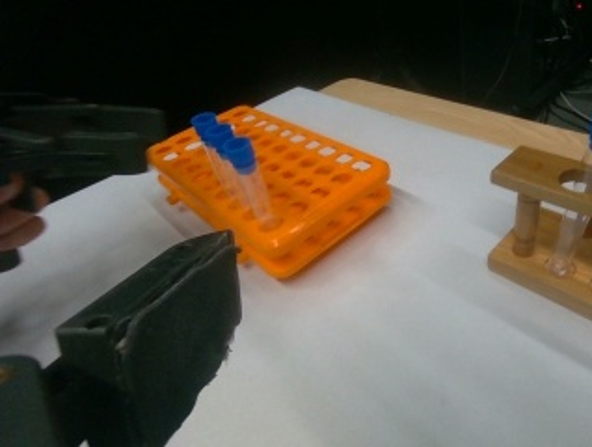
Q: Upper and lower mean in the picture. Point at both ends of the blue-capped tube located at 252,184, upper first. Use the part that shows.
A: 234,137 and 269,229
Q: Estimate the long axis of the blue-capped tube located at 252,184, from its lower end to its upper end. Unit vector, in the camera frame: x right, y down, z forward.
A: [-0.21, -0.69, -0.69]
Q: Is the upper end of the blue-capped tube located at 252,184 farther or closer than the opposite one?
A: Closer.
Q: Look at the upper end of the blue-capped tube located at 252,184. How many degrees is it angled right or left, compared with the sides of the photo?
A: 21° left.
